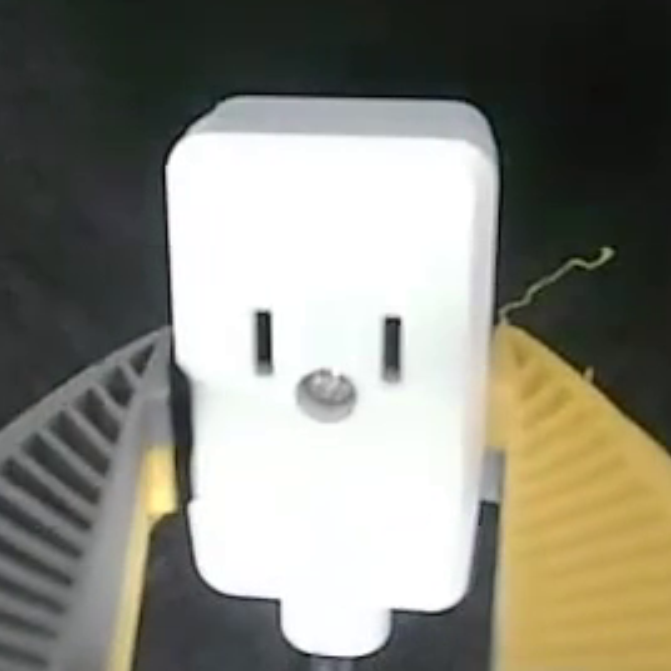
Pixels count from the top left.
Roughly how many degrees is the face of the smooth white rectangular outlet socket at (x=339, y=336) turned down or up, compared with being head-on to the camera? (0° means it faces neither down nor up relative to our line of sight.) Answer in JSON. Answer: {"direction": "down", "degrees": 22}
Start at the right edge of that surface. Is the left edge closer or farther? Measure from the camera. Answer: Farther.
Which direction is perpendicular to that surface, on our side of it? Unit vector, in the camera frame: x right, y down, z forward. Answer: [-0.13, 0.36, -0.92]
